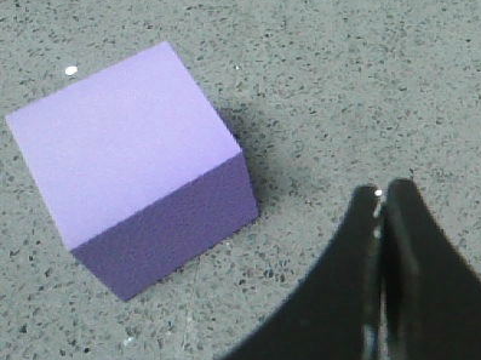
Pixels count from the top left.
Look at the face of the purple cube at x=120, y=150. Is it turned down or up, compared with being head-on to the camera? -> up
